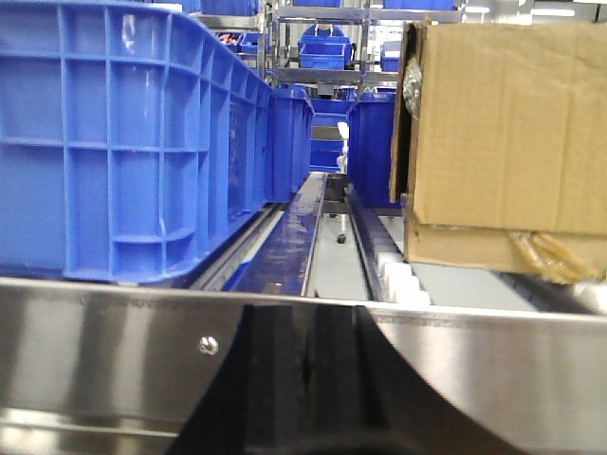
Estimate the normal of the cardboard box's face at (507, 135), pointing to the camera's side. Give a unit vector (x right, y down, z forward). (-0.18, 0.15, -0.97)
